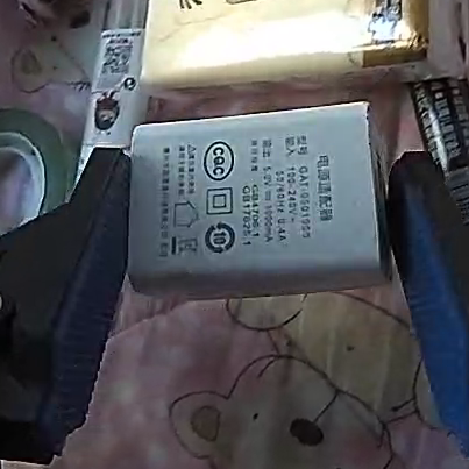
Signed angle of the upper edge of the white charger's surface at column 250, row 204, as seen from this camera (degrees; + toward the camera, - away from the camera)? -12
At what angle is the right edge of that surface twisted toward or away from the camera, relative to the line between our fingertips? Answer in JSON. {"direction": "toward", "degrees": 15}
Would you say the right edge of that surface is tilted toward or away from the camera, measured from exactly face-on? Toward
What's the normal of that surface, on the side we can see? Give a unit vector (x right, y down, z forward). x=-0.29, y=-0.15, z=-0.95
